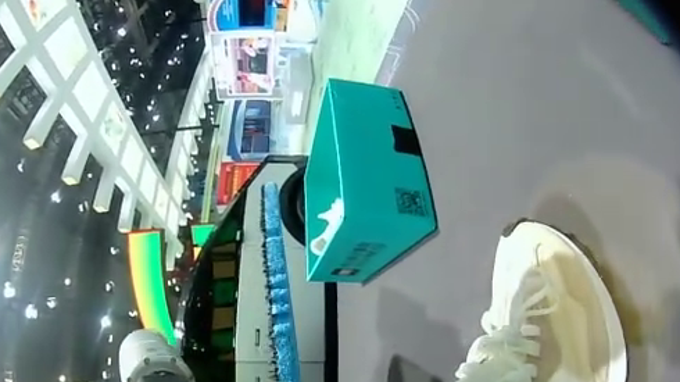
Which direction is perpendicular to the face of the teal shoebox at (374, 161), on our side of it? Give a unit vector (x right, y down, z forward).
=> x=0.23, y=-0.51, z=-0.83
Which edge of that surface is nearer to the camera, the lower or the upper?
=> Lower.
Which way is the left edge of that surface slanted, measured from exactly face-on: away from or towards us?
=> Towards.
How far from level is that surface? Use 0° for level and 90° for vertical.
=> 90 deg.
